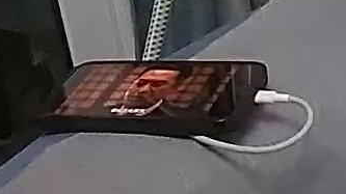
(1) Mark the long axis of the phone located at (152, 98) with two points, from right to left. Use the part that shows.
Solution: (267, 96) and (39, 101)
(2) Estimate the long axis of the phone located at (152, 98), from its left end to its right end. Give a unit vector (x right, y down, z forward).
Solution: [0.92, 0.00, -0.39]
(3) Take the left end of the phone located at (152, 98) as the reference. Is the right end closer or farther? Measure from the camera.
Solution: Closer
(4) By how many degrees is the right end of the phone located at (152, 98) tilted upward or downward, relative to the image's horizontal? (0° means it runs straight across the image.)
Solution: 1 deg up
